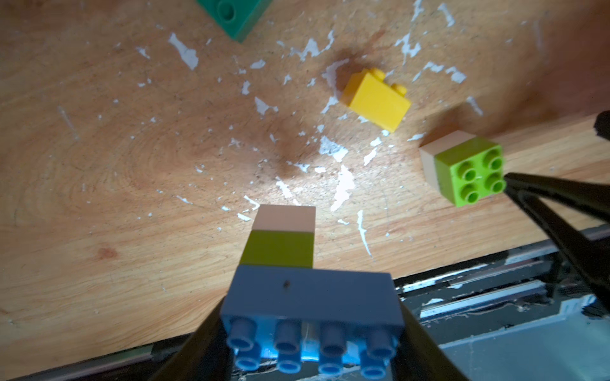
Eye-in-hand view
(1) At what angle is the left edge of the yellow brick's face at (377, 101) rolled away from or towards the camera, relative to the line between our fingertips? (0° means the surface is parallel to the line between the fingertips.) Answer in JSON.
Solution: {"direction": "towards", "degrees": 6}
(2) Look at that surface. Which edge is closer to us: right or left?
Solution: left
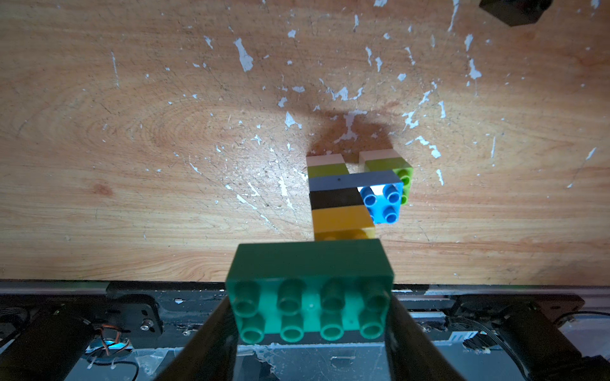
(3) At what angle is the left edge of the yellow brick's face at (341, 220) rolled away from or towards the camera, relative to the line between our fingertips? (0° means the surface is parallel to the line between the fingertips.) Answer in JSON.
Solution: {"direction": "away", "degrees": 3}
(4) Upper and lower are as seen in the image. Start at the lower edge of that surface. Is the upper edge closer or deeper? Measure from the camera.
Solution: deeper
